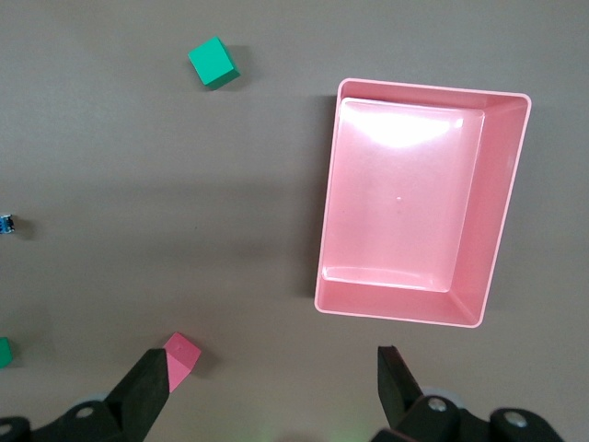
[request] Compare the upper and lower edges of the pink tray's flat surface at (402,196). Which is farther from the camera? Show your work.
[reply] Normal (right, down, forward): x=-0.07, y=0.23, z=-0.97
Result: Lower
